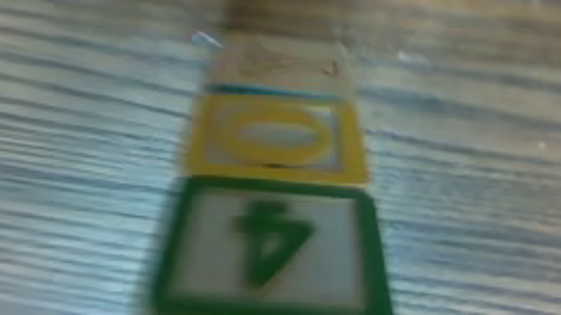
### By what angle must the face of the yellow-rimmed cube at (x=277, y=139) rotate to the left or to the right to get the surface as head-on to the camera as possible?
turn it left by 8 degrees

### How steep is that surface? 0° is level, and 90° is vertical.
88 degrees

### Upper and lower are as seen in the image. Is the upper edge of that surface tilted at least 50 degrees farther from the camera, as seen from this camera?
yes

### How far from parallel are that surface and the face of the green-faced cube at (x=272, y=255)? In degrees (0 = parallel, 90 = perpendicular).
1 degree

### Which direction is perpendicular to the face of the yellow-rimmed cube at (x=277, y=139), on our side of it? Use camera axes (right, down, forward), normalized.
[0.07, -0.85, -0.51]

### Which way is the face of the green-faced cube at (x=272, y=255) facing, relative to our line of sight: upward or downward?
up

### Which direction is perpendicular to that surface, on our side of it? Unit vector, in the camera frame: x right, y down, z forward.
[0.07, -0.85, -0.52]

